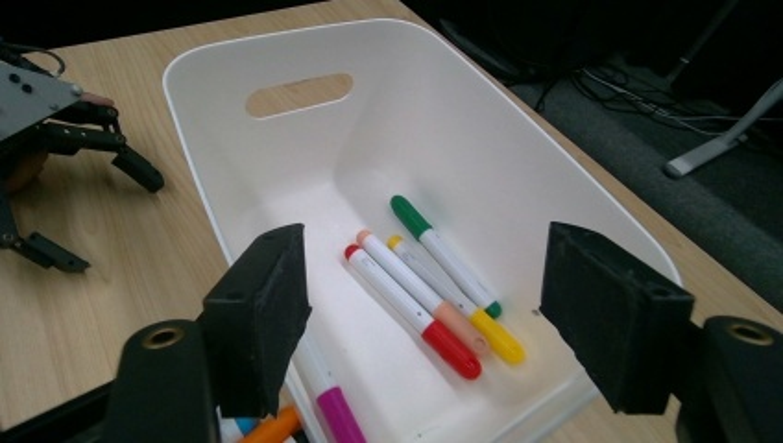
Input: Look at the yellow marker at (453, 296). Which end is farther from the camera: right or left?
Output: left
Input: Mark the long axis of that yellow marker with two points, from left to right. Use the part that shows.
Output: (388, 241) and (524, 357)
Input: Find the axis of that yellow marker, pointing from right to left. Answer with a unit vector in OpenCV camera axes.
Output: [-0.71, -0.59, 0.40]
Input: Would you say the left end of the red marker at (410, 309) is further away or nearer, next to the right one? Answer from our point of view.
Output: further away
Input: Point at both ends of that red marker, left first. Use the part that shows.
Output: (346, 247) and (478, 375)
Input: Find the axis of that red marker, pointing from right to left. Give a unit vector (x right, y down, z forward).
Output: [-0.69, -0.60, 0.41]
